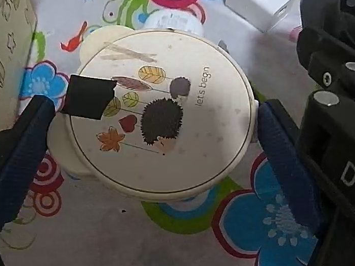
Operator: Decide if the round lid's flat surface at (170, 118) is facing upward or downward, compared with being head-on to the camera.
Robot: upward
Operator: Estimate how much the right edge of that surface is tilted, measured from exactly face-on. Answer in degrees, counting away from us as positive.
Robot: 4
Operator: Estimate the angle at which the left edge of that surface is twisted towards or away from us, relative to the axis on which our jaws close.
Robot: 0°
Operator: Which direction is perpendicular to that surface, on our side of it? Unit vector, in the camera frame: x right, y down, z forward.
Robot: (0.09, -0.32, -0.94)
